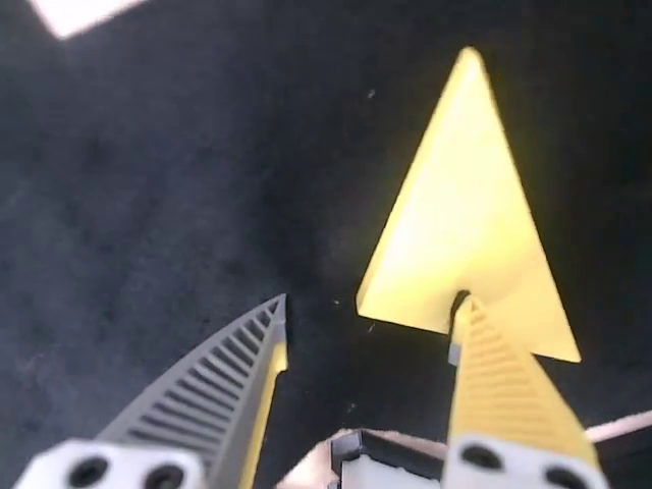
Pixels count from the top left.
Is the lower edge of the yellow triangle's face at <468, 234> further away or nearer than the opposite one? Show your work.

Normal (right, down, forward): [0.03, 0.52, -0.85]
Result: further away

